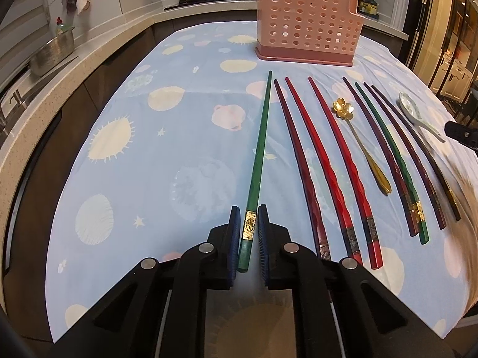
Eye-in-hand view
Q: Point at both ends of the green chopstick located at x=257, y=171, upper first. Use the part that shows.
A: x=270, y=70 and x=241, y=272
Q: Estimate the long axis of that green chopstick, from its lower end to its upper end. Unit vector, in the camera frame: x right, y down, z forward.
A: x=0.17, y=-0.84, z=0.51
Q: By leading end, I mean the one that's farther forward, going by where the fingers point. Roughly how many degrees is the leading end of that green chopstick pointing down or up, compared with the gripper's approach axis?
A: up by 38 degrees
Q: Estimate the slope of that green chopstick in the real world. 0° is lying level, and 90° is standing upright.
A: 0 degrees
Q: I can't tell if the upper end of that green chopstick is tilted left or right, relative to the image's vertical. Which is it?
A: right
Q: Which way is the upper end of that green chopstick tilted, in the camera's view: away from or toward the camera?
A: away
